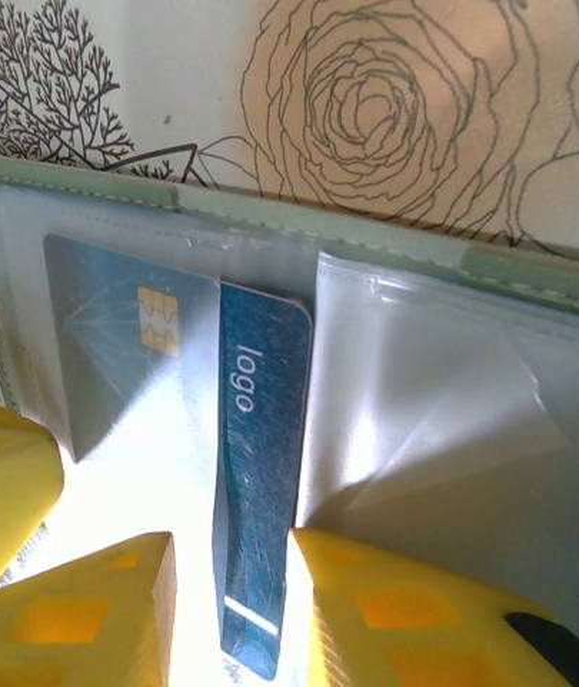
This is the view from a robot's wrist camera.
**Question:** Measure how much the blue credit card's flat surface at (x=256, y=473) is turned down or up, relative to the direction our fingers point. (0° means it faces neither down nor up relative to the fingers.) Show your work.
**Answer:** Normal (right, down, forward): [-0.49, 0.37, -0.79]
Fingers: [-0.11, -0.42, 0.90]
Result: down by 1 degree

